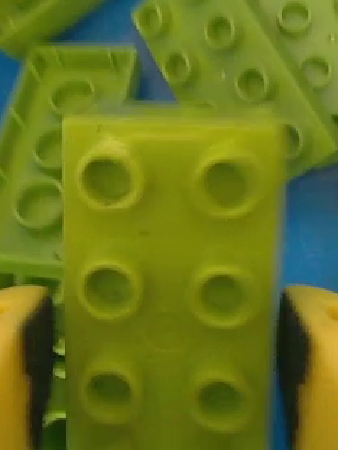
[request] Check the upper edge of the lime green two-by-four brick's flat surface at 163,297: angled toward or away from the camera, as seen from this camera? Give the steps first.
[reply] Normal (right, down, forward): x=-0.03, y=0.35, z=-0.93
Result: Toward the camera
